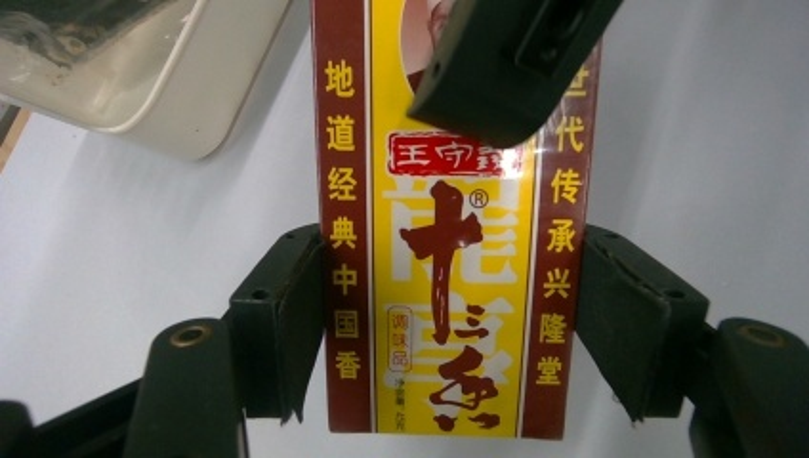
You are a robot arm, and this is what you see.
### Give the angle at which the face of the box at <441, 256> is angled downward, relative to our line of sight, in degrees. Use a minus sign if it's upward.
14

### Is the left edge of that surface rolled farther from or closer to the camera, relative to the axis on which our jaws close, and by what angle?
farther by 4 deg

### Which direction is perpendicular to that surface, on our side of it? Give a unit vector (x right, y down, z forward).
x=-0.06, y=0.18, z=-0.98

